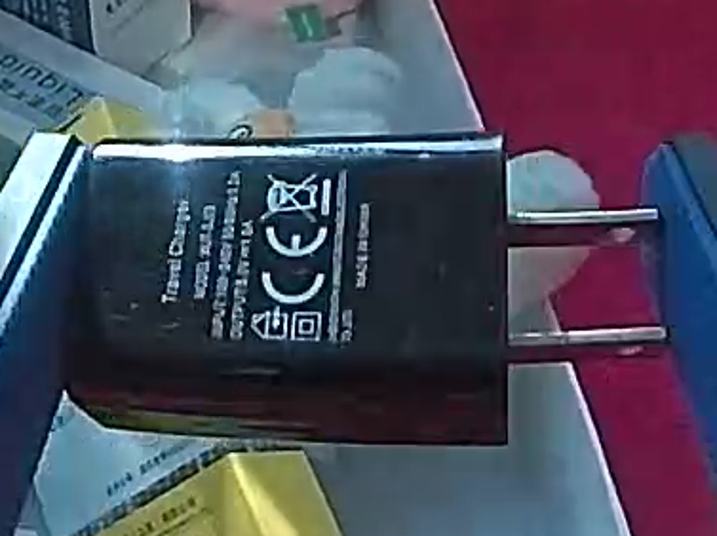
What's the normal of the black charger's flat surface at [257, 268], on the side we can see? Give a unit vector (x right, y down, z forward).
[-0.15, -0.37, -0.92]
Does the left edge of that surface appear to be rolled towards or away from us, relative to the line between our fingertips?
Away
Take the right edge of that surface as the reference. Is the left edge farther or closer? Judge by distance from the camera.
Farther
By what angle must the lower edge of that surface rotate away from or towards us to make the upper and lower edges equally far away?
Turn it 22° away from us
